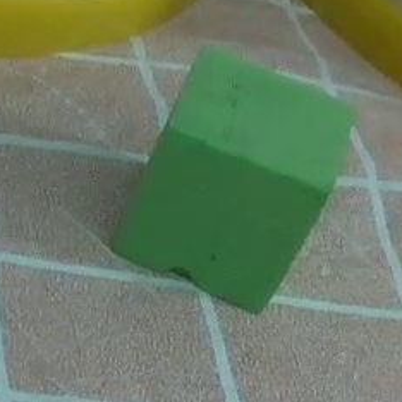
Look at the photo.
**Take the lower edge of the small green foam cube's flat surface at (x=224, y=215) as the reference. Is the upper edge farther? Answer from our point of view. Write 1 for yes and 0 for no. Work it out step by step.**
Normal (right, down, forward): (-0.17, 0.48, -0.86)
Result: 0

